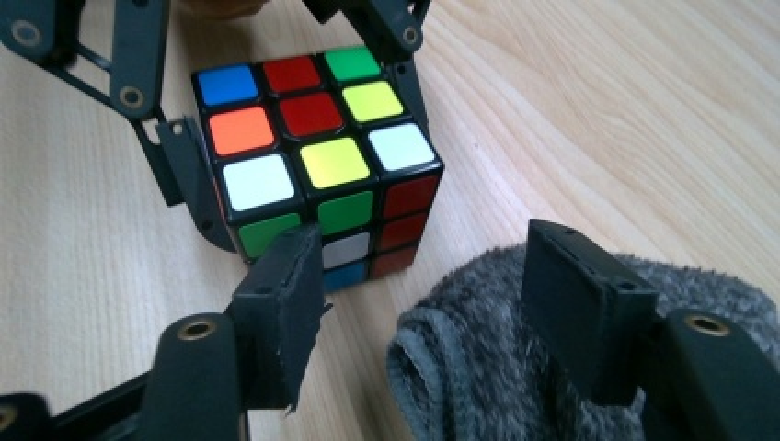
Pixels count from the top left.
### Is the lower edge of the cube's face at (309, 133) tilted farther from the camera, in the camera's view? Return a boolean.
false

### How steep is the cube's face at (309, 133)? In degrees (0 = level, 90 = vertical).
1°

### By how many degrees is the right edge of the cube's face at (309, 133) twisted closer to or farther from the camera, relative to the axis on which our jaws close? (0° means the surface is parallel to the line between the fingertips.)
6° farther

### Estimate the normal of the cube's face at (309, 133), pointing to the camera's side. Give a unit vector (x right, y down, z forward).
(0.11, -0.49, -0.87)

